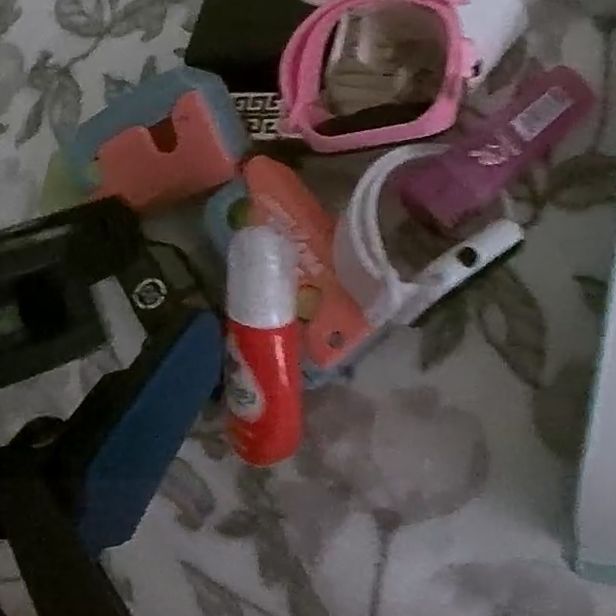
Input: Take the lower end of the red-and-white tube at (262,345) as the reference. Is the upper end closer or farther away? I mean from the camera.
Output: Closer
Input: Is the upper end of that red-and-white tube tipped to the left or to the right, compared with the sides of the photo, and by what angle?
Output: 0°
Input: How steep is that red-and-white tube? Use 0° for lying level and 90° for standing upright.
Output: 29°
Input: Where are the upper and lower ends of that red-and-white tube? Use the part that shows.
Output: (265,225) and (264,465)
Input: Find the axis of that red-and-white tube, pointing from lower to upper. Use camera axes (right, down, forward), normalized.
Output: (0.05, -0.92, -0.40)
